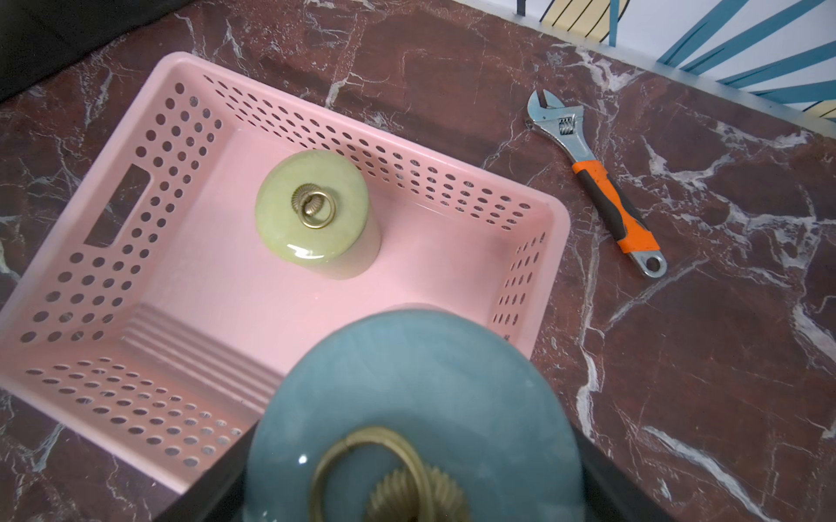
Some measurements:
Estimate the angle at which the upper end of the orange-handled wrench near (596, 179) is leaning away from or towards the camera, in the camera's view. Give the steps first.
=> Ends: upper (538, 87); lower (659, 277)
Axis, lower to upper (right, down, forward): [-0.43, -0.88, 0.19]
Result: 8 deg away
